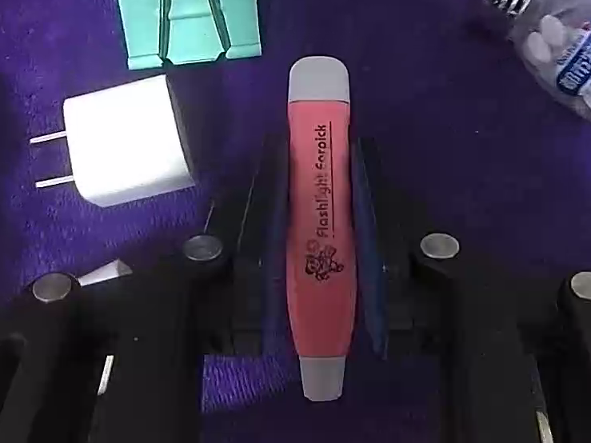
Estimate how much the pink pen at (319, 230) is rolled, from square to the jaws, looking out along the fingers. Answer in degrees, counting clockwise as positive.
-1

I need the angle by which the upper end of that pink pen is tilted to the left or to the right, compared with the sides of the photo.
left by 1°

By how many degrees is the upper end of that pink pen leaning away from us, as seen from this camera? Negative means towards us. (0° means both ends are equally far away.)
1

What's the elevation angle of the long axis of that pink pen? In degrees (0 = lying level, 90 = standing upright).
5°

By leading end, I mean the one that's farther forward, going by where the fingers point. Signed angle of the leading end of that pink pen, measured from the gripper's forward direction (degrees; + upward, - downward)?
50

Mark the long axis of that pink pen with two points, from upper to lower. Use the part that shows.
(317, 57) and (322, 401)

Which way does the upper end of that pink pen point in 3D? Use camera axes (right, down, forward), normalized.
[0.00, -1.00, 0.04]

